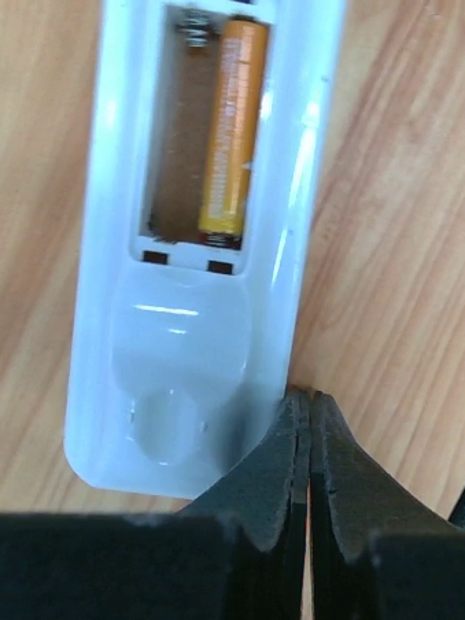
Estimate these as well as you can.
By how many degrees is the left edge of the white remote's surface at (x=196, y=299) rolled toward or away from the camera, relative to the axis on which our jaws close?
4° toward the camera
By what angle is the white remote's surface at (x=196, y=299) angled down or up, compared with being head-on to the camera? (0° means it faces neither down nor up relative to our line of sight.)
10° down
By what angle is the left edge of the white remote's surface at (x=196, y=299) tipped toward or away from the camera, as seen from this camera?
7° away from the camera
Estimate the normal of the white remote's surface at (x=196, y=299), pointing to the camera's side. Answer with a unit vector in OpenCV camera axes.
x=-0.06, y=0.19, z=-0.98
